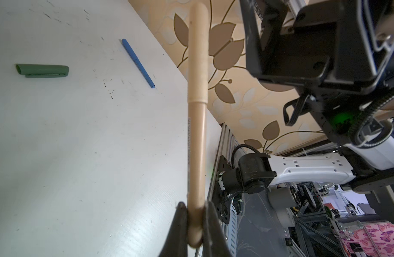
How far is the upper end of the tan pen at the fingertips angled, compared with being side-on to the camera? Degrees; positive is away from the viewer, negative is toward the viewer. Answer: 1
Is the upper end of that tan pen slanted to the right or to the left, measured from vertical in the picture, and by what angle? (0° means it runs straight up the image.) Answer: 1° right
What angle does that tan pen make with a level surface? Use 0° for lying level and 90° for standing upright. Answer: 28°
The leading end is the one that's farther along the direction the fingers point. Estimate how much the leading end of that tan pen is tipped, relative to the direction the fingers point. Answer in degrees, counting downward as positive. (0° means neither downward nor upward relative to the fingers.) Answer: -63
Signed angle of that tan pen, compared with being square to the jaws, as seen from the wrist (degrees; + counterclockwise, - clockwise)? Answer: -1
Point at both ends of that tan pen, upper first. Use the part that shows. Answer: <199, 2> and <195, 247>
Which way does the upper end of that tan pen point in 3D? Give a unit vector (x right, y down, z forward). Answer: [0.02, -1.00, 0.00]
